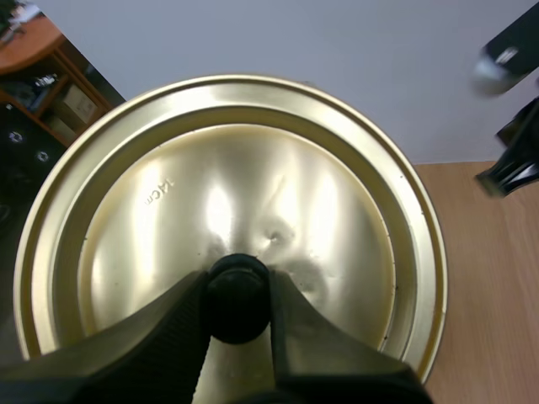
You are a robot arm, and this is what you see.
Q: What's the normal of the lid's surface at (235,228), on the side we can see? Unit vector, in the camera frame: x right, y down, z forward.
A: [0.02, -0.07, -1.00]
